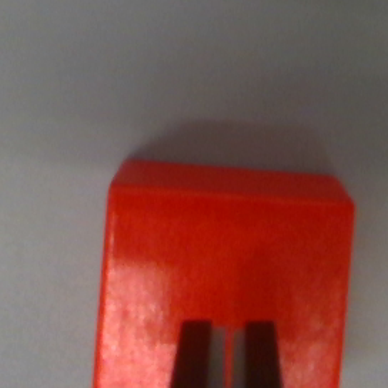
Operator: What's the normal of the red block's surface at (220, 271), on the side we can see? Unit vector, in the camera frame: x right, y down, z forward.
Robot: [-0.03, 0.25, -0.97]
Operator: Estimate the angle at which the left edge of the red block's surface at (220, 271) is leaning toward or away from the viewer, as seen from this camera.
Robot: 0°
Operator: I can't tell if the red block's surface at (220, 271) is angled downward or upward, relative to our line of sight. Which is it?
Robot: downward
